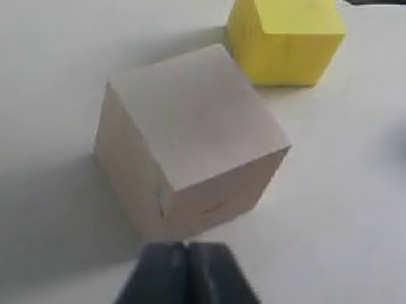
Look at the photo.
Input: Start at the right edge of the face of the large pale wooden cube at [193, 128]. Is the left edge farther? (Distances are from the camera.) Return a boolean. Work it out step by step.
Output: Normal (right, down, forward): (0.22, -0.52, -0.82)
Result: False
